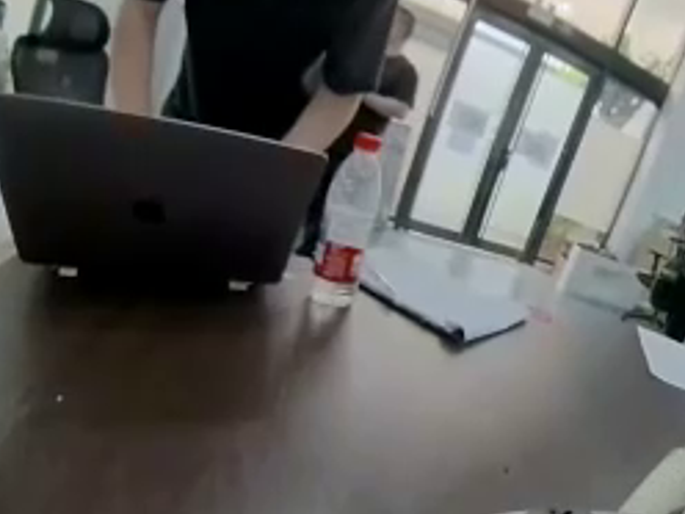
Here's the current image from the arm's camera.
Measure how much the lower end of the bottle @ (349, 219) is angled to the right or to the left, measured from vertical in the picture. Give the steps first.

Ends: lower (330, 305); upper (372, 134)
Result: 14 degrees left

